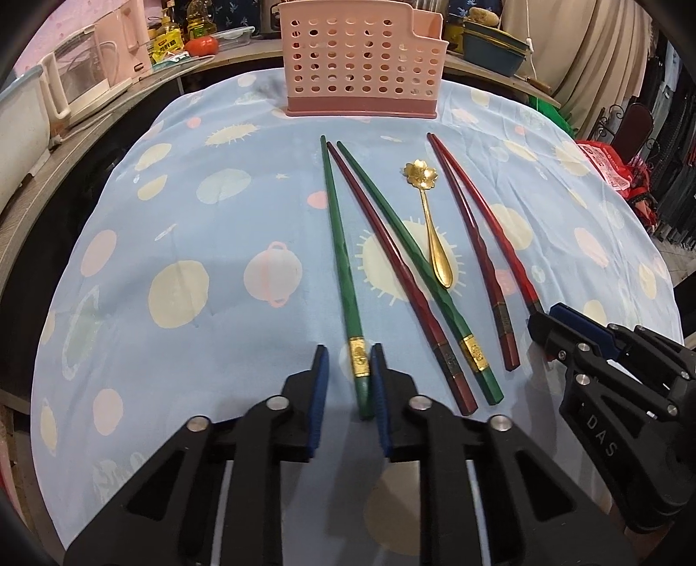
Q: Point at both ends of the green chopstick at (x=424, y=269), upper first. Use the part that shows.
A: (x=337, y=142) and (x=497, y=403)
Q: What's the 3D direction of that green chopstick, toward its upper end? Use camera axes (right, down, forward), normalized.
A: [-0.35, -0.80, 0.49]
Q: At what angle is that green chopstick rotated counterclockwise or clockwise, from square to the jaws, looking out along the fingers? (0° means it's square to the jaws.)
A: 29 degrees counterclockwise
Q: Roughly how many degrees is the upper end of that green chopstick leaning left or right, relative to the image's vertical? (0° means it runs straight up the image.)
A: 32 degrees left
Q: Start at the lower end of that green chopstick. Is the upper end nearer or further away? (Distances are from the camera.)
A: Further away
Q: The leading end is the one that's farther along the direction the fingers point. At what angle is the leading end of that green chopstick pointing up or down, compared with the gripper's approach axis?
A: 43 degrees up
